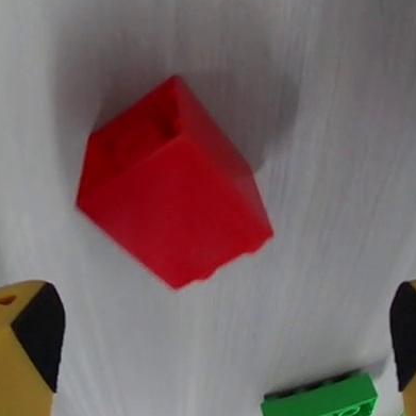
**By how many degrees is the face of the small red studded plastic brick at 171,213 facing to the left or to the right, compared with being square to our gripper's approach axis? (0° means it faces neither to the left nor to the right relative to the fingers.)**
7° to the right

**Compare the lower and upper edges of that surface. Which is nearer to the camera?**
the upper edge

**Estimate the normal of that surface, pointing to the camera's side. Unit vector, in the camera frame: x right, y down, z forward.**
(0.11, 0.58, -0.81)

